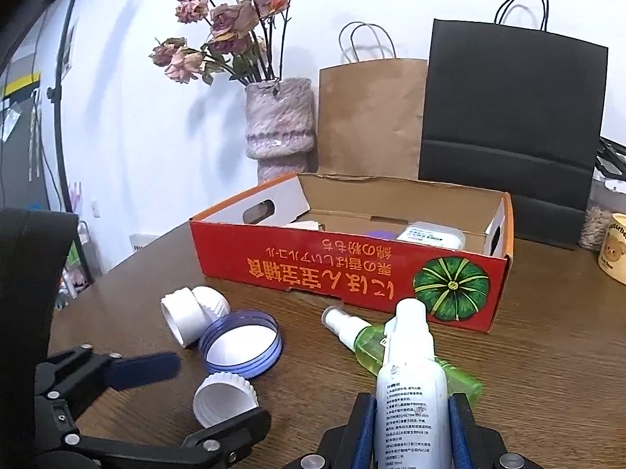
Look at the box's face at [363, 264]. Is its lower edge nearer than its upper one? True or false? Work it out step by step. Normal (right, down, forward): [-0.50, 0.41, -0.77]
Result: False.
